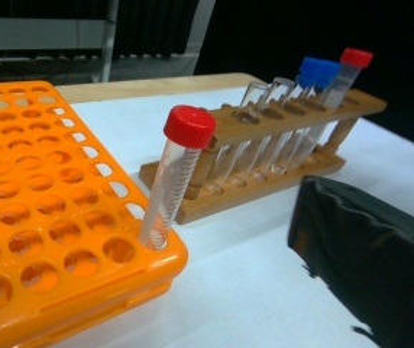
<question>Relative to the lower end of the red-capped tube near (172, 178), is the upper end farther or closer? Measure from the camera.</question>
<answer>Closer</answer>
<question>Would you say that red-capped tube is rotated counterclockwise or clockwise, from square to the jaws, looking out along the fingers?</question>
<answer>Clockwise</answer>
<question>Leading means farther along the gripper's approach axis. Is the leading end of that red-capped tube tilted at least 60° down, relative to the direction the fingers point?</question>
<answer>Yes</answer>
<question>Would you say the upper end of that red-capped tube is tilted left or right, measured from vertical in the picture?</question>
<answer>Right</answer>
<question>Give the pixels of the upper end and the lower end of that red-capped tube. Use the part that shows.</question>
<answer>(196, 107) and (149, 248)</answer>
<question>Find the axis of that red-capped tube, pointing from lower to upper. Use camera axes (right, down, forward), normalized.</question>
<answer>[0.31, -0.79, -0.53]</answer>
